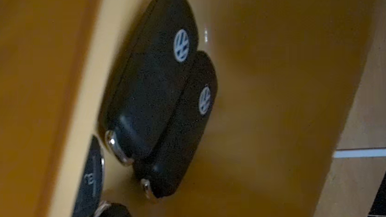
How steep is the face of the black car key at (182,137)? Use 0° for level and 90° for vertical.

2°

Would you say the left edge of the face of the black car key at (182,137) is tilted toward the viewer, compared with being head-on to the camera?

yes

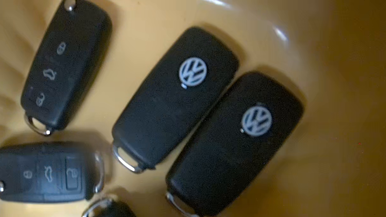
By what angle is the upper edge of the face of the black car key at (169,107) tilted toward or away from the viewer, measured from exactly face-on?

away from the viewer by 14°

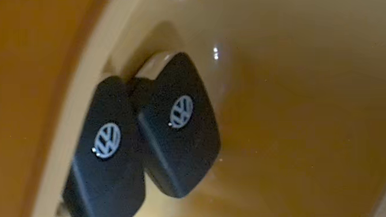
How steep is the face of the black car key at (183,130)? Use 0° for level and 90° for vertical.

7°

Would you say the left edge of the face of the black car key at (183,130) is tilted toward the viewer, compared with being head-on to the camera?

yes

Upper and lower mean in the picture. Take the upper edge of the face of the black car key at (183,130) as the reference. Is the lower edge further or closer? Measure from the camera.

further

